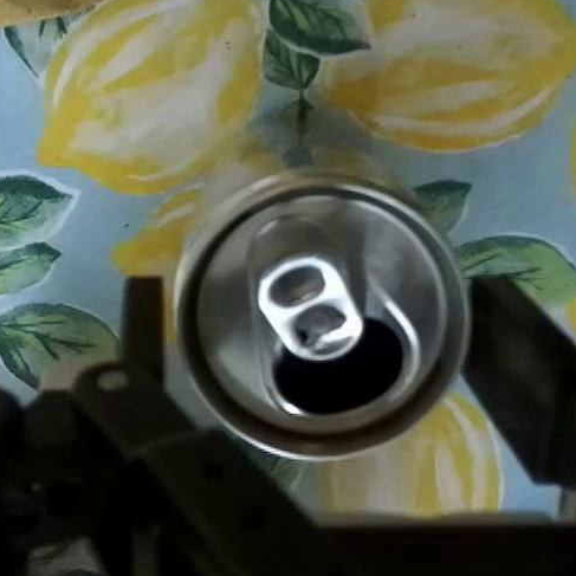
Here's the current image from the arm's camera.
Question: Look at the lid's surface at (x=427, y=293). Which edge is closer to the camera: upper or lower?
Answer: the upper edge

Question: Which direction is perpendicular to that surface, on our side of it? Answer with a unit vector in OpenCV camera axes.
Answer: x=0.05, y=0.27, z=-0.96

